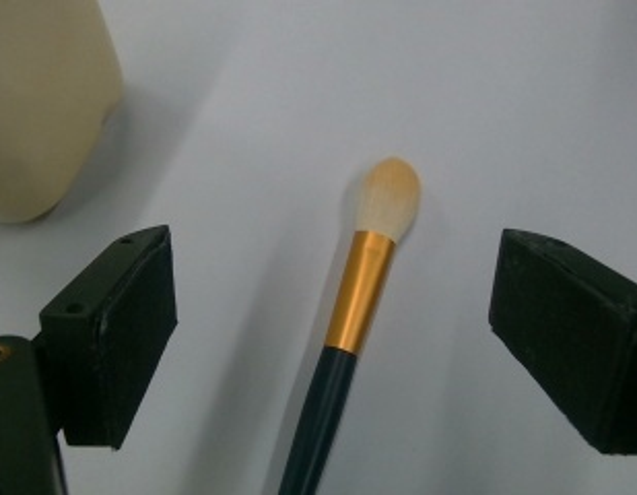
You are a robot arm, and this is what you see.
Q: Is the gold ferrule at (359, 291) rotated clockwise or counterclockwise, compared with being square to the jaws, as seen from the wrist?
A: clockwise
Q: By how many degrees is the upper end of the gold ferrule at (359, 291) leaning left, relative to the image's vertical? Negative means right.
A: -17
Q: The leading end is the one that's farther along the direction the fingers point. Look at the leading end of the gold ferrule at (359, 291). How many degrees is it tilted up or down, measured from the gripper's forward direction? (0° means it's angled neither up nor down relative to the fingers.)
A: up by 49 deg
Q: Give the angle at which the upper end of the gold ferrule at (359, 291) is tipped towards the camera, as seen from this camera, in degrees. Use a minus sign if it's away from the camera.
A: -20
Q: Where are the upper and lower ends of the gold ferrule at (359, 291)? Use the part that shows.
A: (377, 233) and (341, 350)
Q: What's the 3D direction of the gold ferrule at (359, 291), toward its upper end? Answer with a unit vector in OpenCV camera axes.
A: (0.32, -0.86, 0.39)
